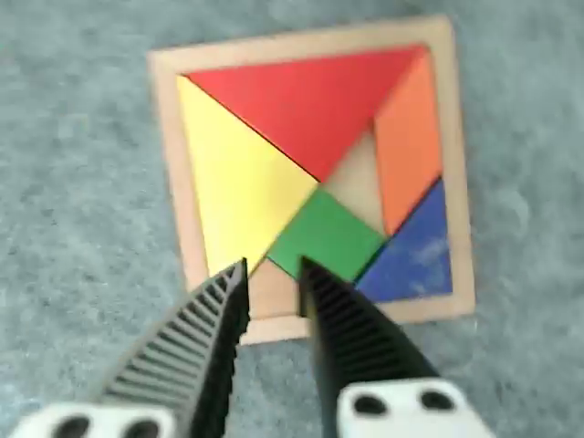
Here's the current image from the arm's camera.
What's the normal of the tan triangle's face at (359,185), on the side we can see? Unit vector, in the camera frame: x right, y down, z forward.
[0.02, 0.13, -0.99]

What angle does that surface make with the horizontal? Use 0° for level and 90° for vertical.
3°

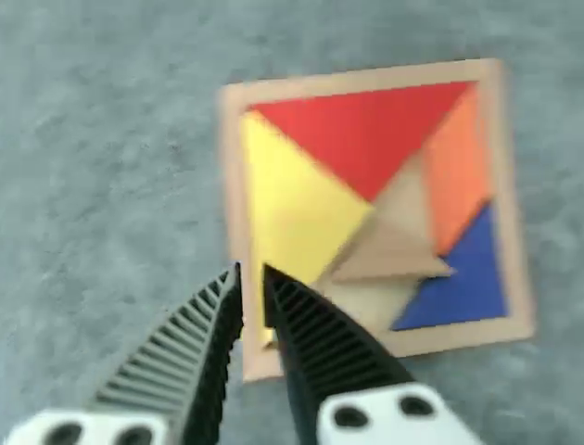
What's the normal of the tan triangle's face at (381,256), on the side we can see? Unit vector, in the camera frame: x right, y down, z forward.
[0.02, -0.10, -0.99]

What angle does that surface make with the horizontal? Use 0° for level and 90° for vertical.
1°

